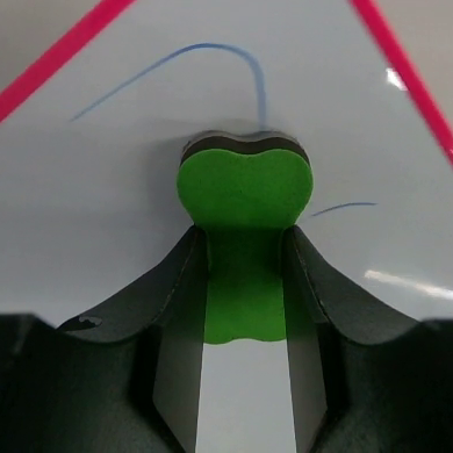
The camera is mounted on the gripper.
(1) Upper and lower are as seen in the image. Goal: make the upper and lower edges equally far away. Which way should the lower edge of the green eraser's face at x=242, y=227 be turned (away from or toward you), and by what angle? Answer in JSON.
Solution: {"turn": "toward", "degrees": 26}
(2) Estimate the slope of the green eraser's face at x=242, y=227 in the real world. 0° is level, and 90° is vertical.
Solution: 37 deg.
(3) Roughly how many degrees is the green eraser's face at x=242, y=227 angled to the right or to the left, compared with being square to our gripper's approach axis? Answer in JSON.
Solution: {"direction": "right", "degrees": 3}
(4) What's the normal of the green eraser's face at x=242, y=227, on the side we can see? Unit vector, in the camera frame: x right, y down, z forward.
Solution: [-0.01, 0.44, -0.90]
